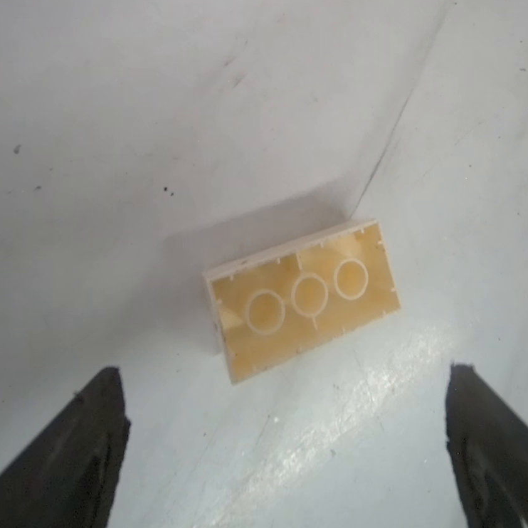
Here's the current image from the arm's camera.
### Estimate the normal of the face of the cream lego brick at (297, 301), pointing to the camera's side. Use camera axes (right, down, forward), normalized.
[0.23, 0.06, -0.97]

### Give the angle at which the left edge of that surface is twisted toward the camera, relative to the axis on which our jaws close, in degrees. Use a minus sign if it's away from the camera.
17

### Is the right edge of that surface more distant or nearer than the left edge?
more distant

